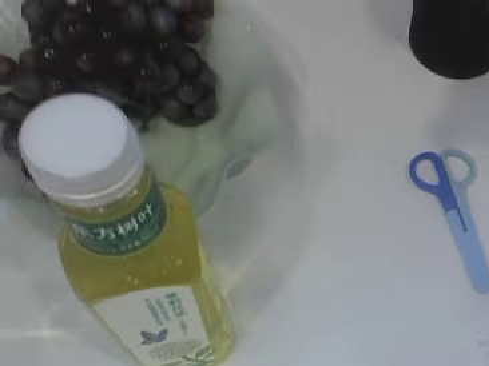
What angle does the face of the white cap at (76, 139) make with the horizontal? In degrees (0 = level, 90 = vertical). 3°
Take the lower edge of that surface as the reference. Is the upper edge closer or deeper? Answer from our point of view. deeper
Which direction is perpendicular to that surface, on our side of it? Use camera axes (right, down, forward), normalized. x=-0.07, y=-0.52, z=-0.85
